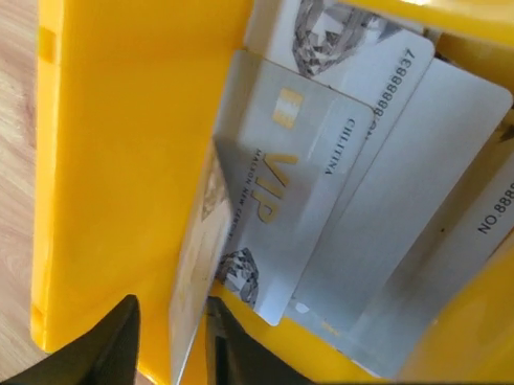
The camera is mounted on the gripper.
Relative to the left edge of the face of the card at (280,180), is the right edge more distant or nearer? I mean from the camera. Nearer
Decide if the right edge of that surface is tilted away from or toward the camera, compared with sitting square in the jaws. Toward
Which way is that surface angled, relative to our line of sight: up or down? Down
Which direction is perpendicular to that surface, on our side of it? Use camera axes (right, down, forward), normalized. x=-0.56, y=0.20, z=-0.81
